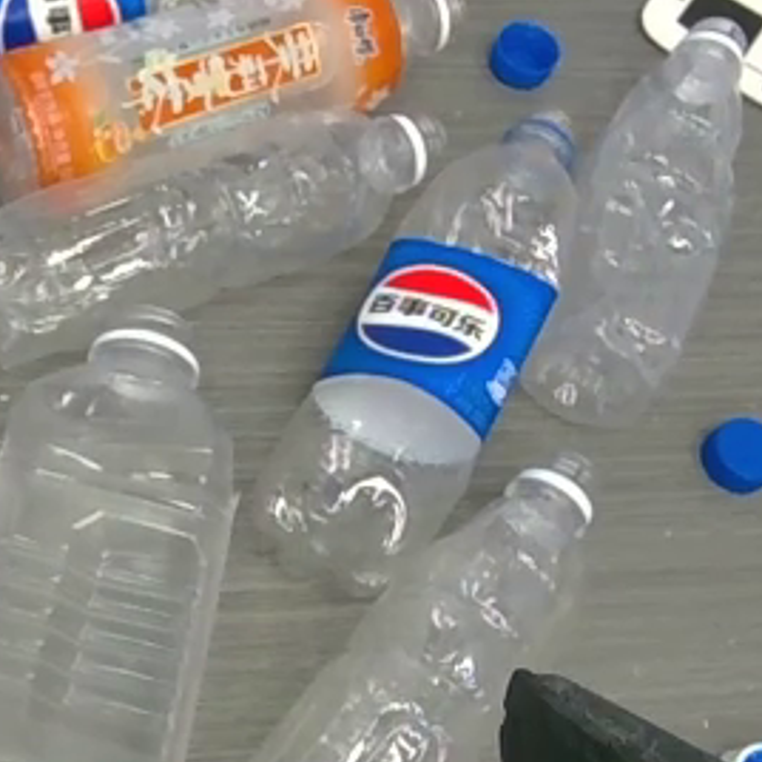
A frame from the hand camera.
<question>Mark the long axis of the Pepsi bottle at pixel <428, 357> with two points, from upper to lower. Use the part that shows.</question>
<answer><556, 112> and <311, 582></answer>
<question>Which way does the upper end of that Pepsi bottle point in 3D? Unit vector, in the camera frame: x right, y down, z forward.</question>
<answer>x=0.38, y=-0.71, z=0.59</answer>
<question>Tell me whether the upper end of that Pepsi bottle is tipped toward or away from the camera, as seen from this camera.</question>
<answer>away from the camera</answer>
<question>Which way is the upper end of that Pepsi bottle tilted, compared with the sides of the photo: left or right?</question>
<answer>right</answer>
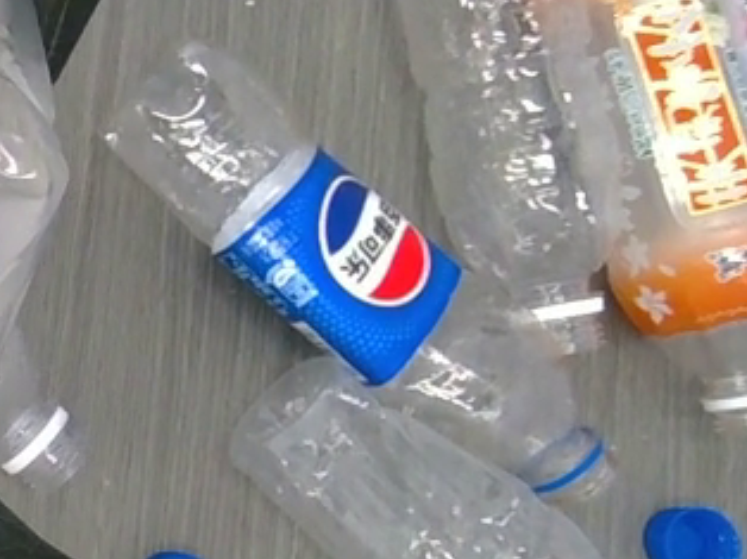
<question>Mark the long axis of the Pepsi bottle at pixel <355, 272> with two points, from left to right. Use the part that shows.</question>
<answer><141, 86> and <604, 489></answer>
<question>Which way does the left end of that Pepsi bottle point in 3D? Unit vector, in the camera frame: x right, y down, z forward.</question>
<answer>x=-0.68, y=-0.67, z=-0.31</answer>
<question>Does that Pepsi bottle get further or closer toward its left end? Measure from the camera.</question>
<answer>closer</answer>
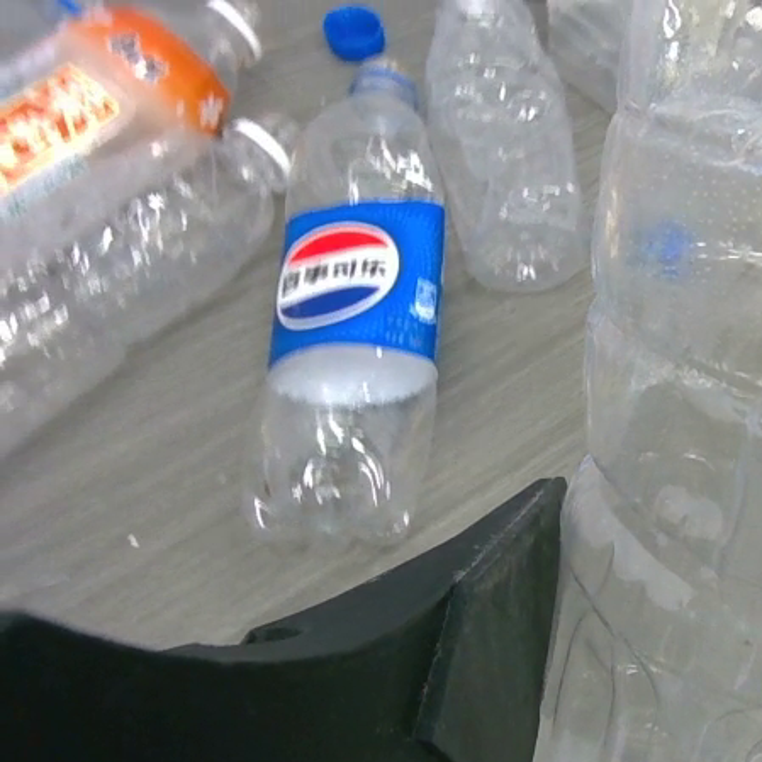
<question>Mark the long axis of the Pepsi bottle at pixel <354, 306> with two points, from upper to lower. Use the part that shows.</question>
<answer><380, 59> and <331, 543></answer>
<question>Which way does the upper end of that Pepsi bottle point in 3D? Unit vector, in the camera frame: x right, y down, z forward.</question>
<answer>x=0.07, y=-0.88, z=0.47</answer>
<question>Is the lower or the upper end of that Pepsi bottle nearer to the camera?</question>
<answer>the lower end</answer>
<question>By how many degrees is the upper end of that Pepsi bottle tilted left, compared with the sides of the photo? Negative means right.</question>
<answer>-6</answer>
